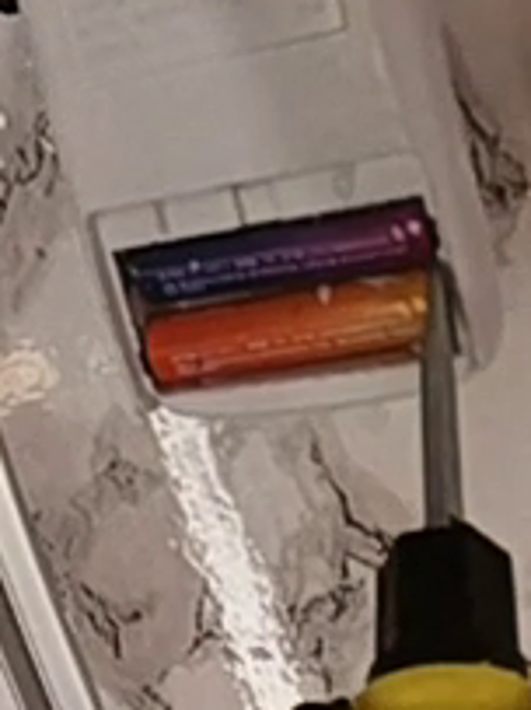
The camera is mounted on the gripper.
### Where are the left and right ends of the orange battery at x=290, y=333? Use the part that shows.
x=146, y=356 and x=433, y=308

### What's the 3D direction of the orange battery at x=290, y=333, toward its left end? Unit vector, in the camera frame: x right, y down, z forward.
[-0.91, 0.15, 0.38]

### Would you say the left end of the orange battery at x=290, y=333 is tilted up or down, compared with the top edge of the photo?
down

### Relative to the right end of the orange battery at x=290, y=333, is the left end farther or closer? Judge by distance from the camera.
farther

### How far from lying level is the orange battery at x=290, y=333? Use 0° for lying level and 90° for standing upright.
11 degrees

